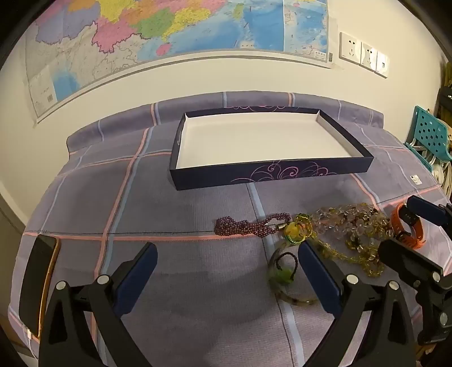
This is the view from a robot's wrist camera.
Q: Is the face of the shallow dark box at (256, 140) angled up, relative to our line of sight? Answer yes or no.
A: yes
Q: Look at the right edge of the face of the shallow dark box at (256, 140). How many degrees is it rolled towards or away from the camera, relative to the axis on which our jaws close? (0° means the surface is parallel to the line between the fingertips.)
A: towards by 3°
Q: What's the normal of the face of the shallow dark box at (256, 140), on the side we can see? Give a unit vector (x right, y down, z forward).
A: (-0.04, -0.70, -0.71)
